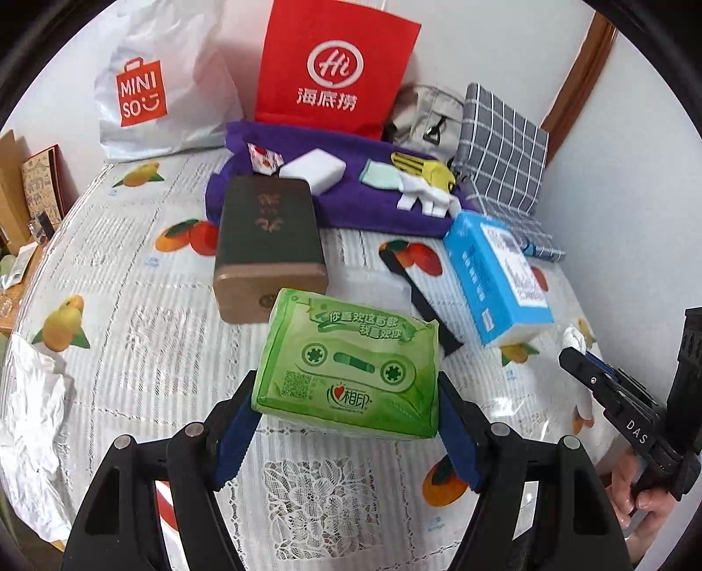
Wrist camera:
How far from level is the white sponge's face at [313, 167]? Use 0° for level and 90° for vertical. 8 deg.
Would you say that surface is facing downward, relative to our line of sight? No.
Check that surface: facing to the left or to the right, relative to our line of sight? To the right.
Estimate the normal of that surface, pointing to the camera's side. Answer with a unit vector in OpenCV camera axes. (0.35, -0.48, -0.80)
